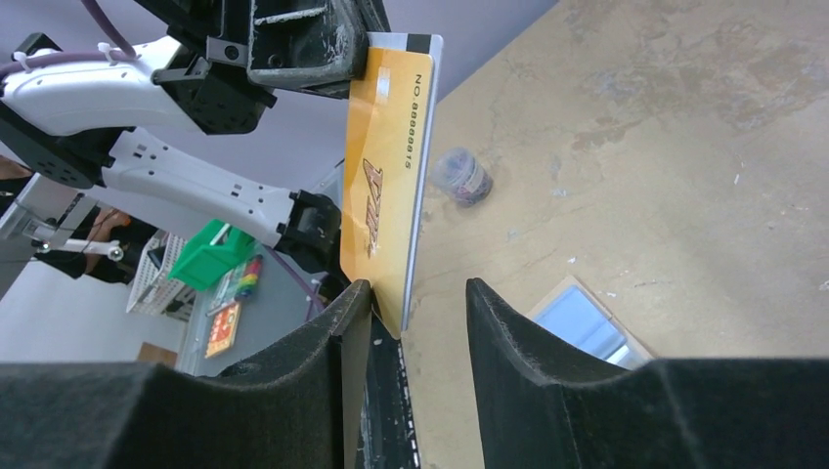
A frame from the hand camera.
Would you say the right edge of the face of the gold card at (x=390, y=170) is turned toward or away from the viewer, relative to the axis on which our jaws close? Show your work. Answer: Normal (right, down, forward): [-0.82, 0.06, -0.57]
Line between the fingertips: [1.00, 0.00, -0.02]
Result: toward
